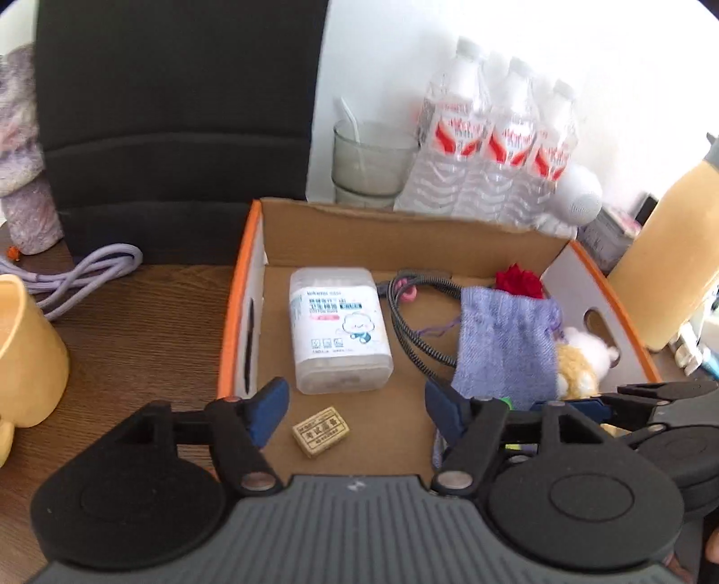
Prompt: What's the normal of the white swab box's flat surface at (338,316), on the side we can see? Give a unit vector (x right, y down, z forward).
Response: (0.18, -0.62, -0.76)

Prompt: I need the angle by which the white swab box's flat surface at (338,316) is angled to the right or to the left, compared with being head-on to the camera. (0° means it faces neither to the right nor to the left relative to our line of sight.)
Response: Right by 9 degrees.

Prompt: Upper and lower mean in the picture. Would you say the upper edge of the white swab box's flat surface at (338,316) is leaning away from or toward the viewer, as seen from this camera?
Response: Away.

